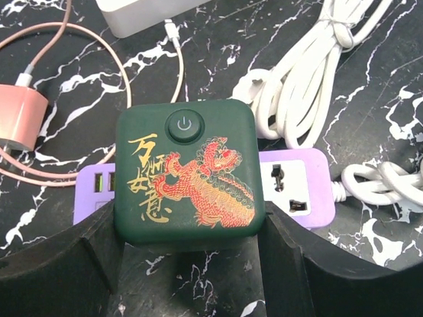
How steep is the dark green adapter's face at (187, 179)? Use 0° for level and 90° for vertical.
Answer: 5 degrees.
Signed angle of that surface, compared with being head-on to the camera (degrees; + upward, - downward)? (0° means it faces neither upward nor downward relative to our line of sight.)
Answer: 17
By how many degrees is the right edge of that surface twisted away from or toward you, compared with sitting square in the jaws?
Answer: 1 degree toward.
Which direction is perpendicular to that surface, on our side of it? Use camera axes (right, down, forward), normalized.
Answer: [0.00, -0.35, -0.94]
